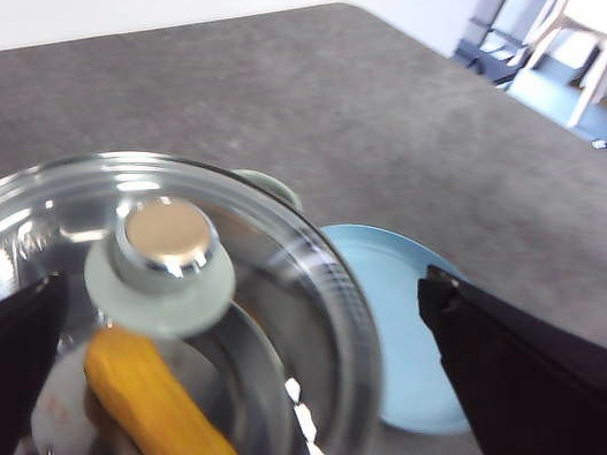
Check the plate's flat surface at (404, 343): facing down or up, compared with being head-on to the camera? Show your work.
Normal (right, down, forward): [0.26, -0.68, -0.69]
Result: Up

